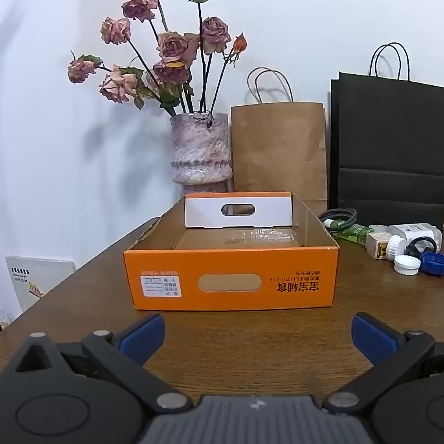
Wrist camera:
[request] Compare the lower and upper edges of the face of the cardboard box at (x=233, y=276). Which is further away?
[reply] Lower.
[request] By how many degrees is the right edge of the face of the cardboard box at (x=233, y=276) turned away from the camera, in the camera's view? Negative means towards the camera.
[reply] -2
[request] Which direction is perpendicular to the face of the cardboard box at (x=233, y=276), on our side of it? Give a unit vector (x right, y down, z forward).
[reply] x=-0.07, y=0.29, z=-0.95
